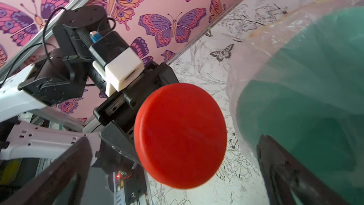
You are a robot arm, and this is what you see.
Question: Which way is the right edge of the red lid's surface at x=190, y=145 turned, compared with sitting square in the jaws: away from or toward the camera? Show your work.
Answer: Normal (right, down, forward): (0.36, 0.05, -0.93)
Line between the fingertips: (1.00, 0.00, 0.04)
Result: Away.

